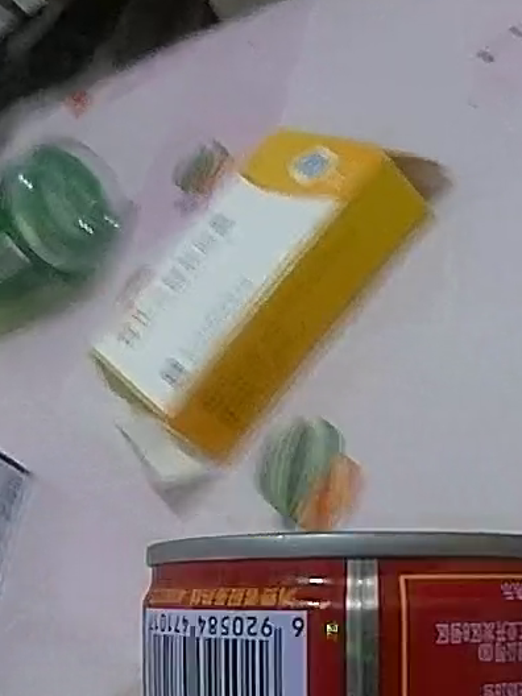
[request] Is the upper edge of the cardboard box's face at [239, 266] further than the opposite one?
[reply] yep
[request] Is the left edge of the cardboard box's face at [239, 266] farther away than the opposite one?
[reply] yep
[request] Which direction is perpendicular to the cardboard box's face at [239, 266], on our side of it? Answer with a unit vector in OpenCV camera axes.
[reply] (-0.59, -0.54, -0.60)
